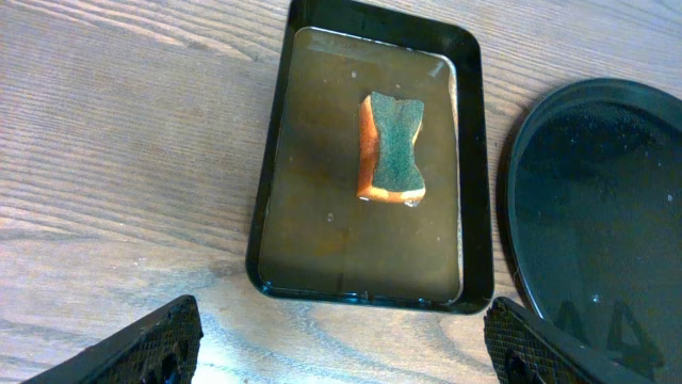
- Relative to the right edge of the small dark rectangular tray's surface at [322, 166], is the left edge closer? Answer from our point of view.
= yes
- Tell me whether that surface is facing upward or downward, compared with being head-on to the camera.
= upward
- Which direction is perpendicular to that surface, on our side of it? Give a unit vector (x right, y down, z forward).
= [0.20, -0.29, -0.93]
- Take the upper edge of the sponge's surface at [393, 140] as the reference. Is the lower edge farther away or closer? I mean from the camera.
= closer
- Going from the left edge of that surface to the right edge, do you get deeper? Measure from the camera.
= yes
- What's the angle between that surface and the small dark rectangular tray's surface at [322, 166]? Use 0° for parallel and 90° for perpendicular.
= 2°
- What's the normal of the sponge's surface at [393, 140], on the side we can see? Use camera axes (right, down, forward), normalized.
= [0.16, -0.31, -0.94]
